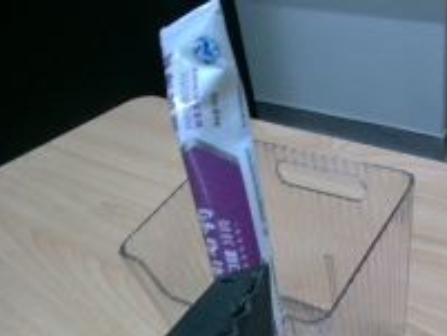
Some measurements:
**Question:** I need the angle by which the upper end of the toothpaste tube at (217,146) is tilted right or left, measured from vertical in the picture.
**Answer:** Left by 12 deg.

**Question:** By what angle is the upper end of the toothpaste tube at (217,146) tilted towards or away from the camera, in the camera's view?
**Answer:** Away by 6 deg.

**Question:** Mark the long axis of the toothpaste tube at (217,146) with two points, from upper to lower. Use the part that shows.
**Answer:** (185,2) and (245,271)

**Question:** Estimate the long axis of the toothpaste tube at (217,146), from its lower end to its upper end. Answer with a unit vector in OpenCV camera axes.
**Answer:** [-0.19, -0.98, 0.06]

